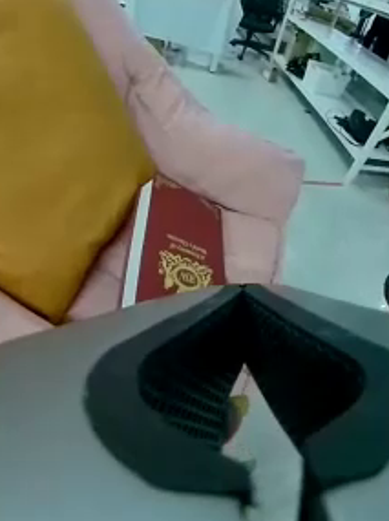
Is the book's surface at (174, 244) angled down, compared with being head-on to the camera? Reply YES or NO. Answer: NO
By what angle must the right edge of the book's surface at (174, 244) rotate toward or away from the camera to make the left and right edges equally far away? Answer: Turn it toward the camera by 40°.
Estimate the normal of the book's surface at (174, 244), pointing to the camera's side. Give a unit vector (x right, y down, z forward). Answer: [0.65, -0.33, -0.69]
